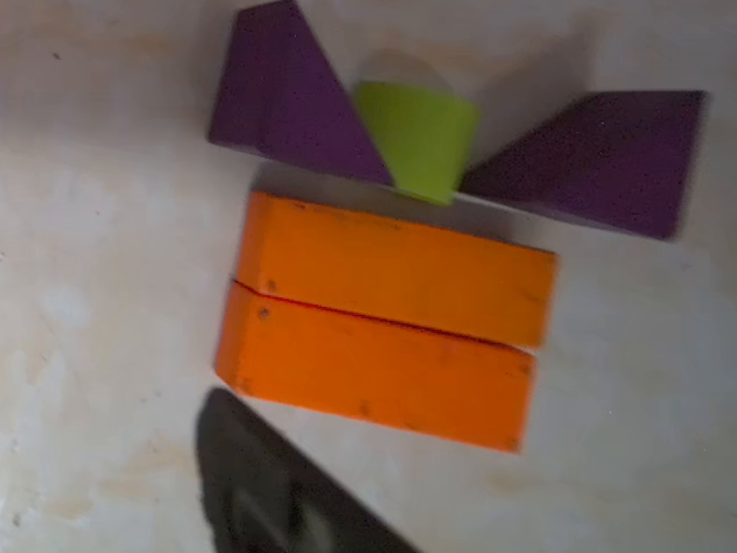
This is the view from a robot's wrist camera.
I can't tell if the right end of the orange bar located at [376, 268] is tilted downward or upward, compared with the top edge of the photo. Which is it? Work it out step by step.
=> Ends: right [553, 306]; left [240, 239]
Result: Down.
